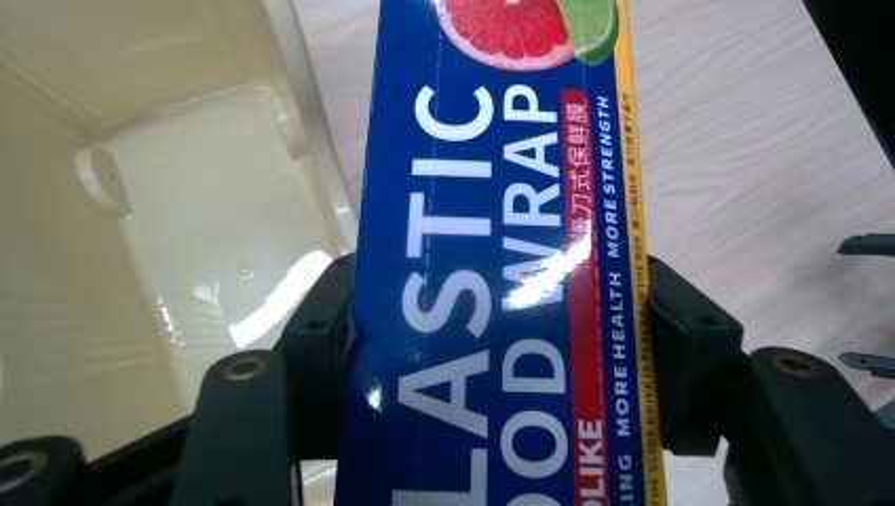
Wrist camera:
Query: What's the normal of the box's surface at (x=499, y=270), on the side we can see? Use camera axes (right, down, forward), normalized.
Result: x=0.04, y=-0.26, z=-0.96
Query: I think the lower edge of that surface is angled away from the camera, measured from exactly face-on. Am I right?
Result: no
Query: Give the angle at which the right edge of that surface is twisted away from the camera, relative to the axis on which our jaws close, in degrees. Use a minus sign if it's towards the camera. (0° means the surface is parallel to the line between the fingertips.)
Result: 2
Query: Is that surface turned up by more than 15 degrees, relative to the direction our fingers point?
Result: yes
